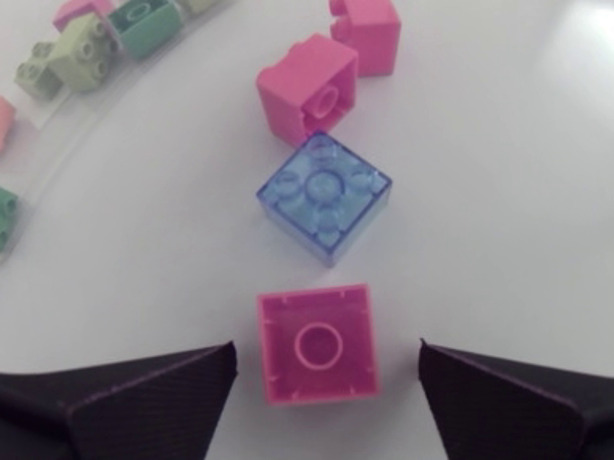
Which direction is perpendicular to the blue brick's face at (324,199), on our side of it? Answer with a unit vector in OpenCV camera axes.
x=-0.08, y=-0.29, z=-0.95
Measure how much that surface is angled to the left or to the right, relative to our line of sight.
2° left
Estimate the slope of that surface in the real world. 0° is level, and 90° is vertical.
0°
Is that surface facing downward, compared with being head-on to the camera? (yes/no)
no
